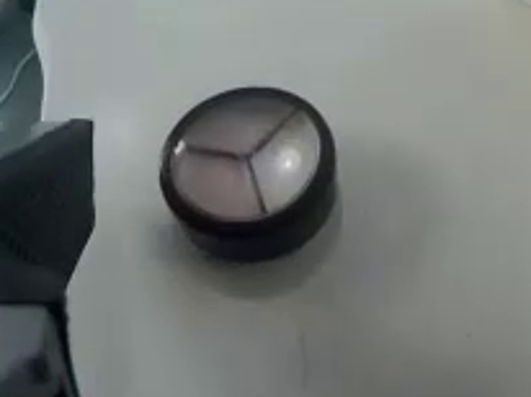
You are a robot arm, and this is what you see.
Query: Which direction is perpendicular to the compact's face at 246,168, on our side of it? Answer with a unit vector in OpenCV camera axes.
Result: [-0.20, -0.30, -0.93]
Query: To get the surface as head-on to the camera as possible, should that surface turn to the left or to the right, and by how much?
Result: Turn it to the right by 15 degrees
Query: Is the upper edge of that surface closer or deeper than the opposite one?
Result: Deeper
